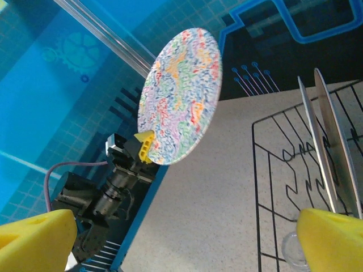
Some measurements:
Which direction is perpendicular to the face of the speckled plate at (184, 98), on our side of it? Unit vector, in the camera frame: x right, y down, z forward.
[-0.80, -0.14, -0.58]

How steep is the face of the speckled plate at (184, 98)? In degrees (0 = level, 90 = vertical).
23°

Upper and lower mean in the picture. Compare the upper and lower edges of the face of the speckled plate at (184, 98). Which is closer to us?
lower

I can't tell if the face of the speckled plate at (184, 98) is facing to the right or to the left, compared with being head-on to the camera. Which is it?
left

